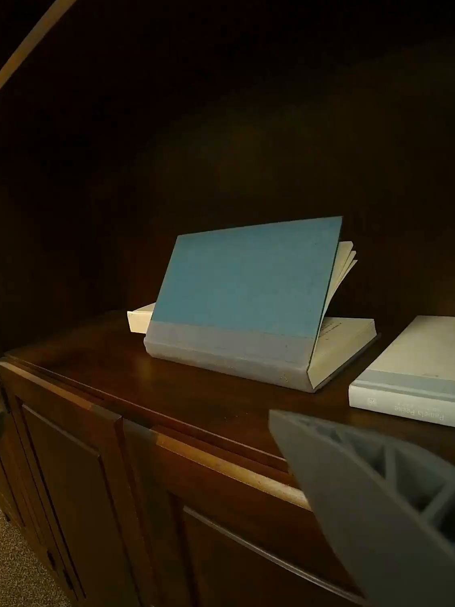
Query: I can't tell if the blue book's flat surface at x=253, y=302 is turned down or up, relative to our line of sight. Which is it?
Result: up
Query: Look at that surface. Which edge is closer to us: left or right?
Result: right
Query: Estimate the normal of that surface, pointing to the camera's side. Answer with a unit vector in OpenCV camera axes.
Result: (-0.59, -0.38, -0.71)
